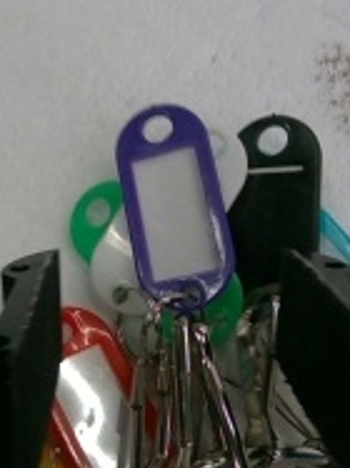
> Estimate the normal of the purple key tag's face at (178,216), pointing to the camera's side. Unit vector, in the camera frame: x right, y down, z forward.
(-0.05, -0.40, -0.92)
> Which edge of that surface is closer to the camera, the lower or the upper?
Lower
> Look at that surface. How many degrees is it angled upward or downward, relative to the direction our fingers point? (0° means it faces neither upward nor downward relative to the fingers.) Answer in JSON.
{"direction": "up", "degrees": 38}
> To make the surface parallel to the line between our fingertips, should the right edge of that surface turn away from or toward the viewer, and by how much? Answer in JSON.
{"turn": "away", "degrees": 9}
